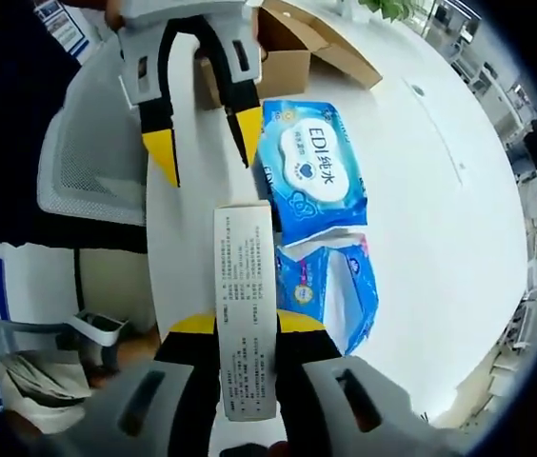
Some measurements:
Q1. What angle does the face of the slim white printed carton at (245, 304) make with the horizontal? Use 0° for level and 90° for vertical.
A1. 5°

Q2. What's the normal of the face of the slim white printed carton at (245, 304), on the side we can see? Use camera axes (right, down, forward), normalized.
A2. x=0.06, y=-0.22, z=-0.97

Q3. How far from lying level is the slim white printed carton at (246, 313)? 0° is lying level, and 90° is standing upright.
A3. 2°

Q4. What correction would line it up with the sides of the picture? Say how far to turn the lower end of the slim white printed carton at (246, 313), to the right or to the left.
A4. turn it 2° to the left

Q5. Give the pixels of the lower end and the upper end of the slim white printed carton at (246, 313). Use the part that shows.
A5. (251, 421) and (242, 201)

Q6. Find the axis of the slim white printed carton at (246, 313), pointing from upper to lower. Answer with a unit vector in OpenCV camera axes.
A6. x=0.06, y=0.97, z=-0.21

